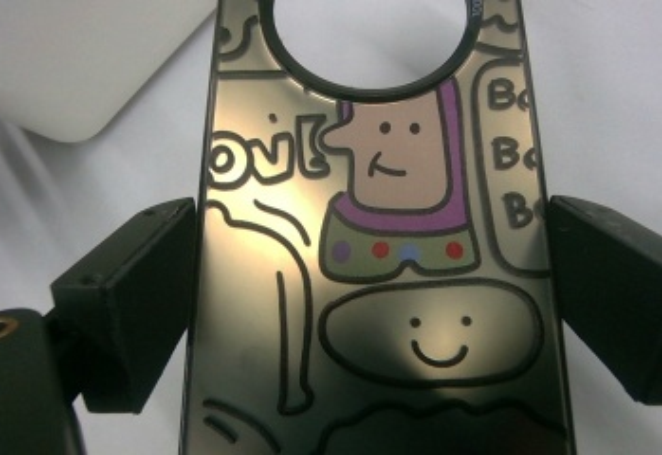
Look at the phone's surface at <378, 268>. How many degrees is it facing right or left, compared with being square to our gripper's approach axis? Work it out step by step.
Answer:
Normal (right, down, forward): (-0.04, -0.24, -0.97)
Fingers: (0.02, -0.31, 0.95)
Result: 2 degrees left
